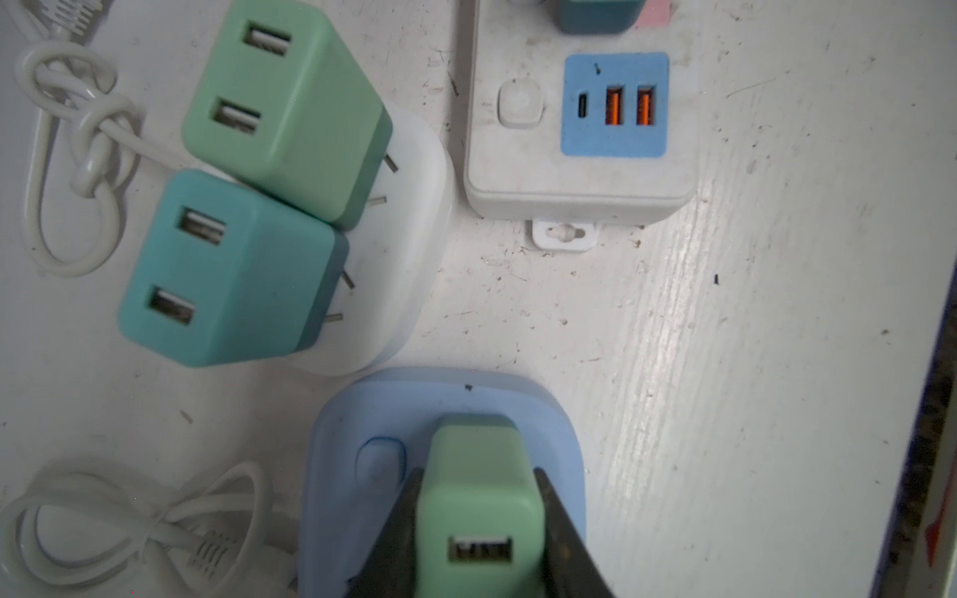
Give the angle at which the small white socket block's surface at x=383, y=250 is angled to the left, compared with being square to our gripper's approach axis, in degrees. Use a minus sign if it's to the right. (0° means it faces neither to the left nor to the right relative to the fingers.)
2
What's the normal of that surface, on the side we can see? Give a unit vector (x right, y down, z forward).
[-0.02, 0.01, -1.00]
